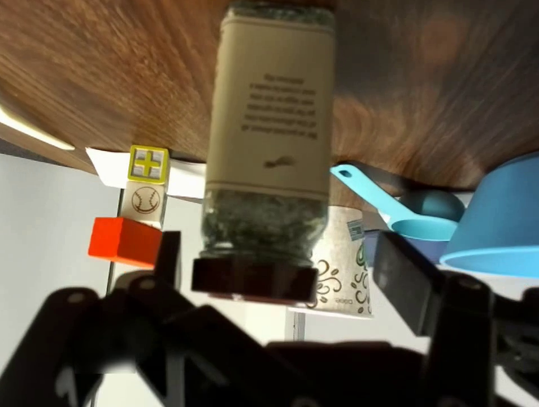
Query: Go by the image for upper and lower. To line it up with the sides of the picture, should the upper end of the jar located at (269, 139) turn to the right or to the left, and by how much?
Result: Turn it 5 degrees to the left.
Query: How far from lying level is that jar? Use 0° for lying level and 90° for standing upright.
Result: 89 degrees.
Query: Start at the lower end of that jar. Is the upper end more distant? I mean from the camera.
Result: Yes.
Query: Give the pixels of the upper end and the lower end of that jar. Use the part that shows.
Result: (281, 2) and (259, 263)
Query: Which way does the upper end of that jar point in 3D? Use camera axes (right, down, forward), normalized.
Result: x=0.08, y=-0.97, z=0.23
